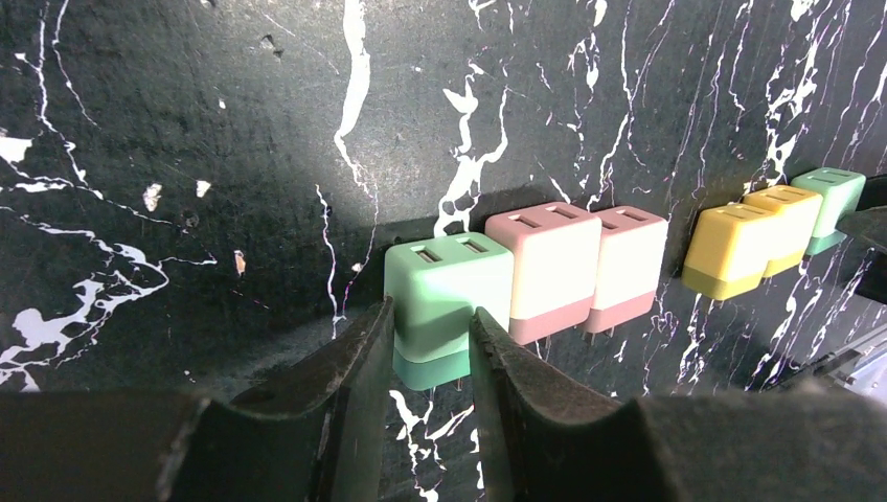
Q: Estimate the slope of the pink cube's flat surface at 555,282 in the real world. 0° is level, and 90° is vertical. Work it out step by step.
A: Normal (right, down, forward): [0.49, 0.34, -0.80]
Up: [0.50, 0.40, -0.77]
Result: 4°.
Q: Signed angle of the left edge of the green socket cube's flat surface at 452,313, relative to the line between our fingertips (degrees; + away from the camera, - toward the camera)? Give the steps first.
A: Normal (right, down, forward): [0.50, 0.30, -0.81]
Line between the fingertips: [1.00, 0.00, 0.02]
Result: -29
